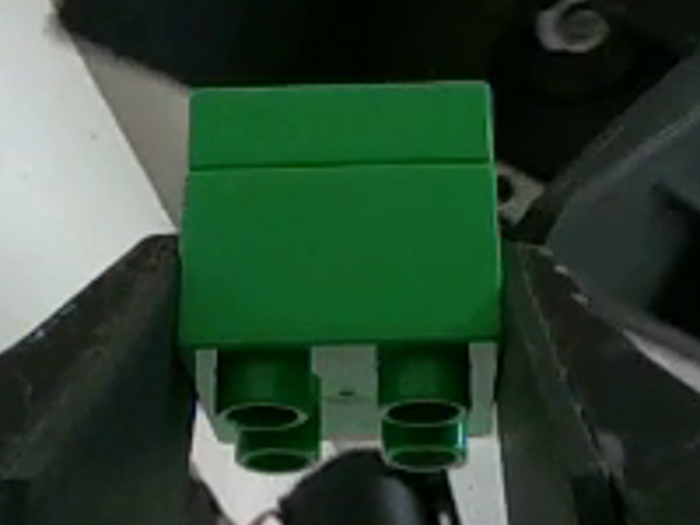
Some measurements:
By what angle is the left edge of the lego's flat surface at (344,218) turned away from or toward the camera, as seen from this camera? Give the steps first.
Normal (right, down, forward): x=-0.04, y=-0.36, z=-0.93
Result: away from the camera by 3 deg

